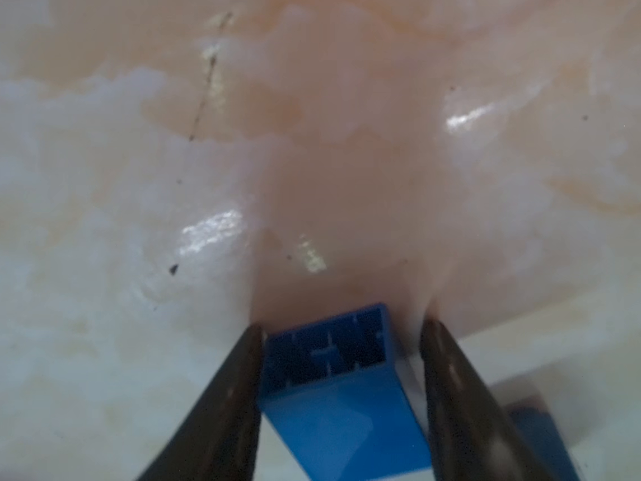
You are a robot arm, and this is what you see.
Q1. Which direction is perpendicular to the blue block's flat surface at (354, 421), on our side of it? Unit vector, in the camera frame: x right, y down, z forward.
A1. (-0.05, 0.60, -0.80)

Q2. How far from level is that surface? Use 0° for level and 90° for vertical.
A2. 3 degrees

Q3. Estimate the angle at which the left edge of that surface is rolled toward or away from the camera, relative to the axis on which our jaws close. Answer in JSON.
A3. {"direction": "away", "degrees": 1}

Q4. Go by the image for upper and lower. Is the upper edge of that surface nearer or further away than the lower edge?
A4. nearer

